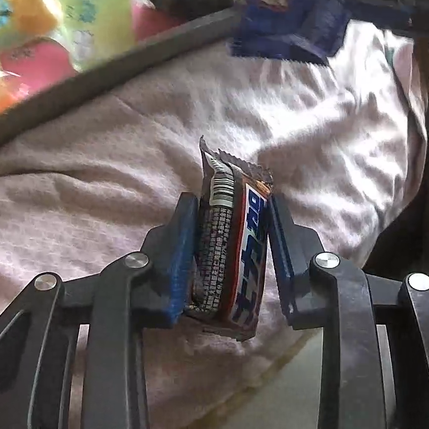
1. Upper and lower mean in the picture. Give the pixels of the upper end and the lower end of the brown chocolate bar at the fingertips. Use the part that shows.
(239, 140) and (220, 339)
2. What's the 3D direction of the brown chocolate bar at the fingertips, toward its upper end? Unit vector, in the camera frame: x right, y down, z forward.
[0.11, -0.95, 0.30]
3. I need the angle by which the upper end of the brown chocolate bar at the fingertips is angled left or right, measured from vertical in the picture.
5 degrees right
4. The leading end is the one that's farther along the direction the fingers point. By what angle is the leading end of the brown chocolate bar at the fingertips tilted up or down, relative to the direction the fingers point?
40 degrees up
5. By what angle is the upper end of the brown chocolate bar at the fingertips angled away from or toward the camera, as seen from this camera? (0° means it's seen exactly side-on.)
15 degrees away from the camera
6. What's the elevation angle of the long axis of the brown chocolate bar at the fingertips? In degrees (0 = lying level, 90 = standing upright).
4 degrees
